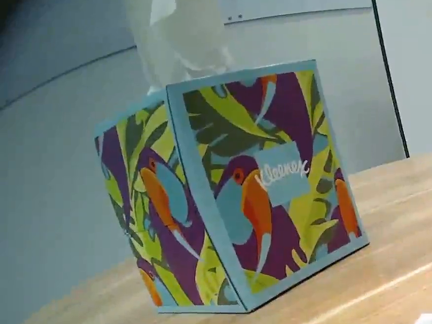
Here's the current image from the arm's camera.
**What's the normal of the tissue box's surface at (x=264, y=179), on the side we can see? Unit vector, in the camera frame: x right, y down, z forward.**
[0.53, -0.16, -0.83]

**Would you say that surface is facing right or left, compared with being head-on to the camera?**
Right

